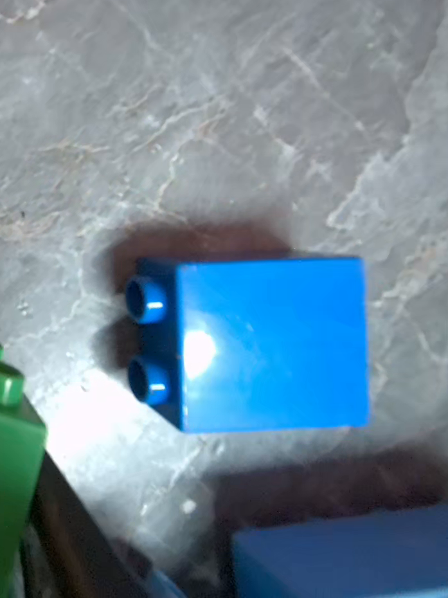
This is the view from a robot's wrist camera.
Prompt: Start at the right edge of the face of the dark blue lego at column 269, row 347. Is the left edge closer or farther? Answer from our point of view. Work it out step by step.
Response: Normal (right, down, forward): x=0.58, y=0.15, z=-0.80
Result: closer

